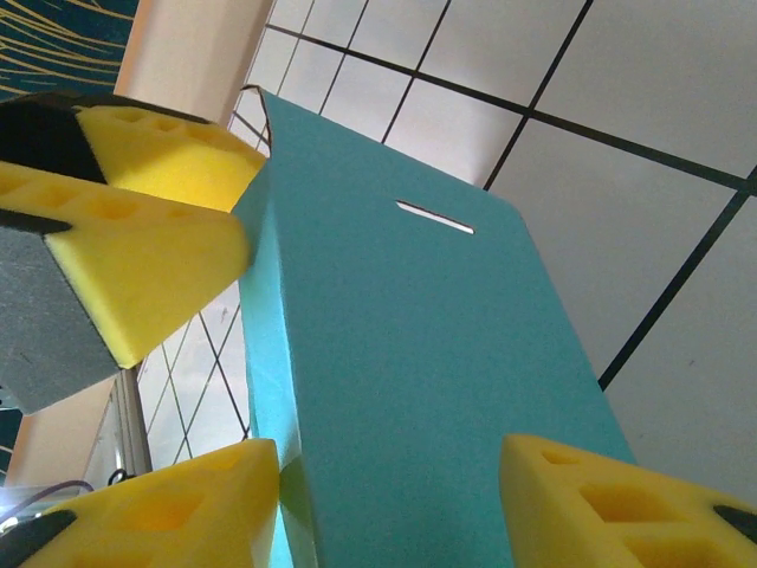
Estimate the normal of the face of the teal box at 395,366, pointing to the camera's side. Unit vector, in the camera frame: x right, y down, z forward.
x=0.59, y=-0.52, z=-0.62
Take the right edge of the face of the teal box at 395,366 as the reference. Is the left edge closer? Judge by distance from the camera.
yes
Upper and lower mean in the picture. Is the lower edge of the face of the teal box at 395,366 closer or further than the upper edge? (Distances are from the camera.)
closer
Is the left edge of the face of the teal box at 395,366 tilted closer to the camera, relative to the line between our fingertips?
yes
